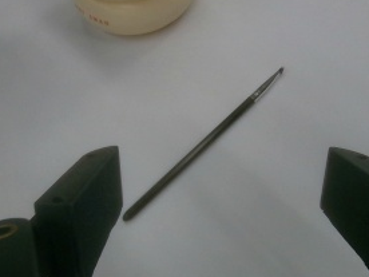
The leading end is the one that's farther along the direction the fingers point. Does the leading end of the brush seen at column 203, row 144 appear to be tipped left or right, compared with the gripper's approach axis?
Right.
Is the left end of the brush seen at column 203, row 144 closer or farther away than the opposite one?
Closer.
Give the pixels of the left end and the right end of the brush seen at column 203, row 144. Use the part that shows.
column 123, row 219 and column 284, row 69
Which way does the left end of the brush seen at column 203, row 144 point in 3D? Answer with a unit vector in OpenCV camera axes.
(-0.72, 0.65, -0.24)
